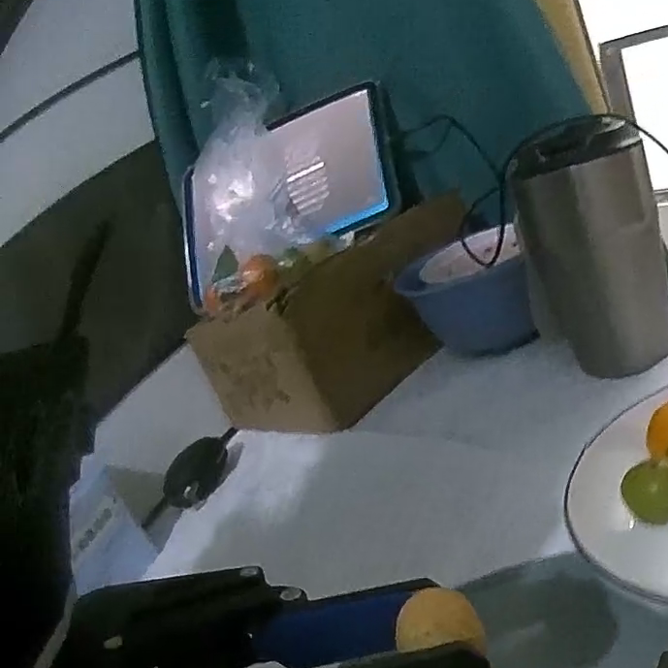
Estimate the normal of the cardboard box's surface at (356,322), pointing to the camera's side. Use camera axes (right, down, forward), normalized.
x=0.53, y=-0.08, z=-0.84

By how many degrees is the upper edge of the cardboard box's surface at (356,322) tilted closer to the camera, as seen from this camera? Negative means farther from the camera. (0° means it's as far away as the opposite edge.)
-6

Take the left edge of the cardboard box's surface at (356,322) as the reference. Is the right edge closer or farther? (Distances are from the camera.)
Farther.

